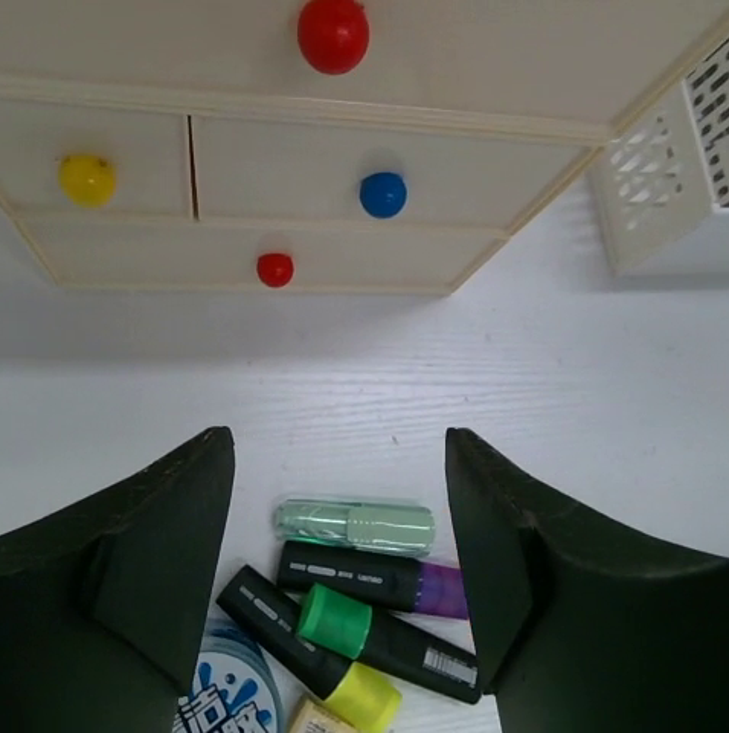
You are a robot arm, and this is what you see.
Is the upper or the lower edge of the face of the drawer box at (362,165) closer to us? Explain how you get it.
Normal (right, down, forward): [0.07, 0.97, -0.23]
Result: Upper.

